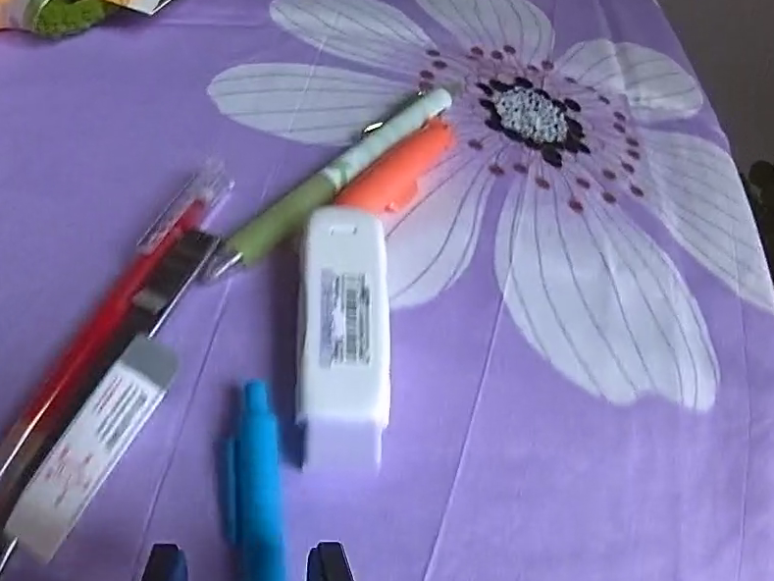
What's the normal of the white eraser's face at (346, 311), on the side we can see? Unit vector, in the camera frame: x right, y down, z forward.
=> (0.12, -0.49, -0.86)
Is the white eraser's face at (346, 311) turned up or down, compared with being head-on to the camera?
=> up
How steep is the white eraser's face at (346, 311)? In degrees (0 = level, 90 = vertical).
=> 6 degrees
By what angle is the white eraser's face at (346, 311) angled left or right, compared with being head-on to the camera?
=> 4 degrees right
